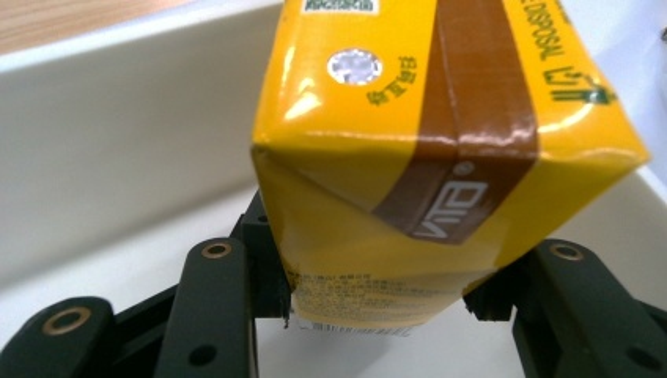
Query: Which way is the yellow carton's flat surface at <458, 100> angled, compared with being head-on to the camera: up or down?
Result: Up
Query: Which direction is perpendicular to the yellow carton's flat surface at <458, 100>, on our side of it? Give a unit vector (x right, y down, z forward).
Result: [0.02, -0.43, -0.90]
